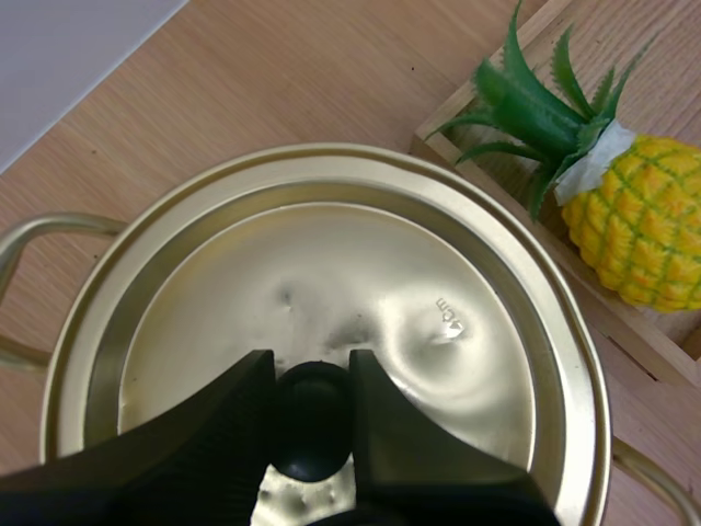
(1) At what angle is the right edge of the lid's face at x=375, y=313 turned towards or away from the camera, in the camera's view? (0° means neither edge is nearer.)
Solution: 2° towards
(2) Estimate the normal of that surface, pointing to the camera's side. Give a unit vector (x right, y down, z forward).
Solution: [-0.09, -0.11, -0.99]
